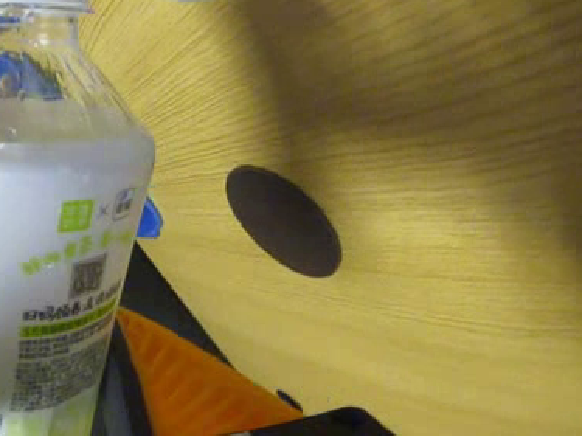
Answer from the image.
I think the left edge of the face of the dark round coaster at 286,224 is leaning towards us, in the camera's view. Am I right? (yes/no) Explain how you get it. Normal (right, down, forward): x=-0.63, y=0.61, z=-0.47
Result: No
